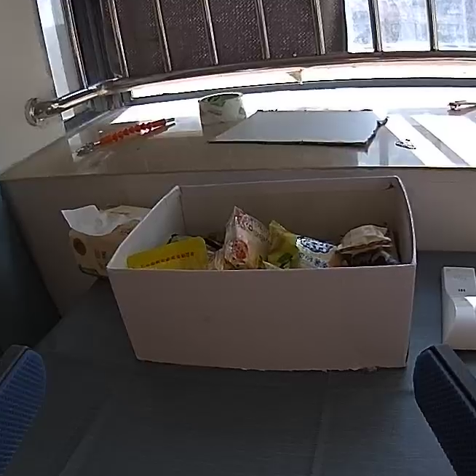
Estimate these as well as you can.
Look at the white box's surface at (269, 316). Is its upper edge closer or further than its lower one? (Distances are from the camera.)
Closer.
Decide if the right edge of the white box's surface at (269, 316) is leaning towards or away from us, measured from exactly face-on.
Towards.
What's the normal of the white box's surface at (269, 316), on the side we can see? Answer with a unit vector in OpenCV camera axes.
[-0.19, 0.49, -0.85]
